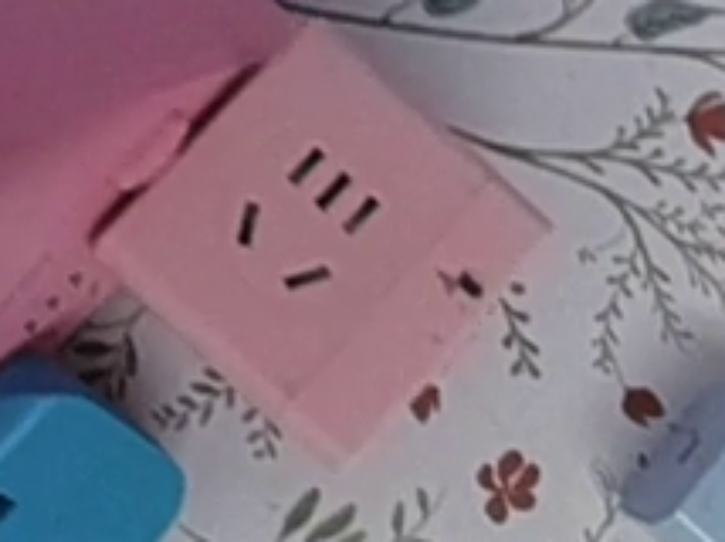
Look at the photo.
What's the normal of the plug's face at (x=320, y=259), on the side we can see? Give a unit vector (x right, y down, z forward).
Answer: (0.09, -0.09, -0.99)
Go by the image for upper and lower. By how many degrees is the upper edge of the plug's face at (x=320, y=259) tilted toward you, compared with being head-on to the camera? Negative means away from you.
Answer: -6
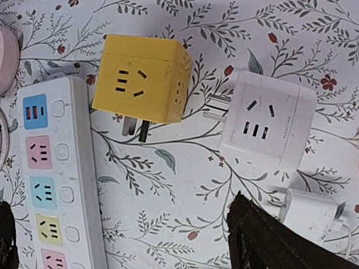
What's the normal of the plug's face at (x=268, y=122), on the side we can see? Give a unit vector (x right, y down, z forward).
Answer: (-0.22, 0.05, -0.97)
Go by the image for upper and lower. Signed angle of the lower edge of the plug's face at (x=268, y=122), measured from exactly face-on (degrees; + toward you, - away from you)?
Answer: -1
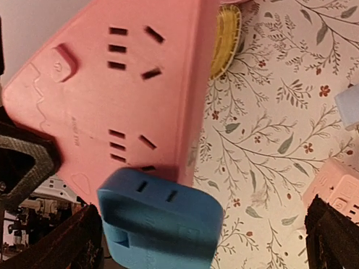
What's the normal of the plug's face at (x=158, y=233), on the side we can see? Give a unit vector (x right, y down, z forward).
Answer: (-0.31, 0.43, -0.85)
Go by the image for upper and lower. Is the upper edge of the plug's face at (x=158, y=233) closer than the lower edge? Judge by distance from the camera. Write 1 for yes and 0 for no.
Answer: 1
